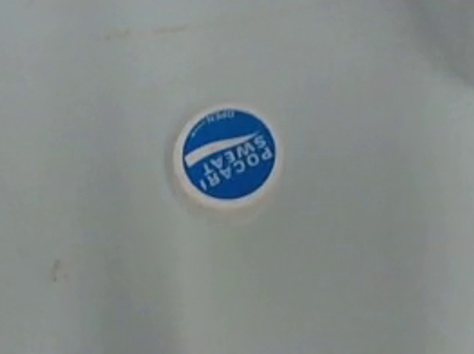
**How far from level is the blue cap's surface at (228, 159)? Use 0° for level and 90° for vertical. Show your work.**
Normal (right, down, forward): x=0.01, y=-0.31, z=-0.95
Up: x=0.03, y=-0.32, z=-0.95
Result: 1°

